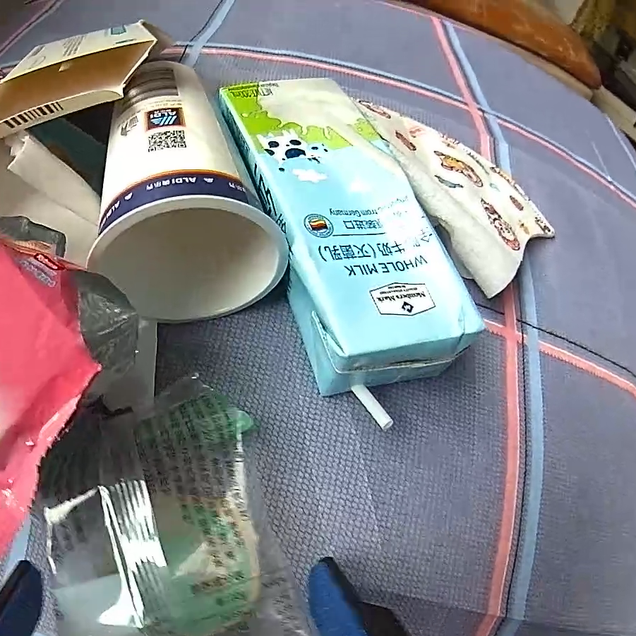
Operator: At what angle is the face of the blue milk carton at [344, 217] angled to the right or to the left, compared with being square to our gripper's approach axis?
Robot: 10 deg to the left
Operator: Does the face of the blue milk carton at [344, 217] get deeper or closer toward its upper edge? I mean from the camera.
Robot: deeper
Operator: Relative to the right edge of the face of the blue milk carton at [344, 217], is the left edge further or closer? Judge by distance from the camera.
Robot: closer
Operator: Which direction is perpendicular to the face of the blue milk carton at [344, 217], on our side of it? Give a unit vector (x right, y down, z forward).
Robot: (0.16, -0.43, -0.89)
